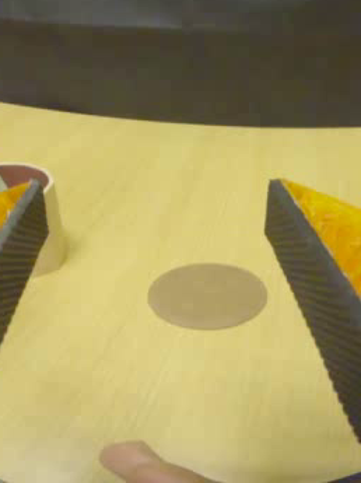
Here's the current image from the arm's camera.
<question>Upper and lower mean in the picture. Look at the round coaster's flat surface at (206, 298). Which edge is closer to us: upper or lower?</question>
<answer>lower</answer>
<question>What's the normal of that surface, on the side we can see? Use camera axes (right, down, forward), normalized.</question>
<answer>(-0.01, -0.77, -0.64)</answer>
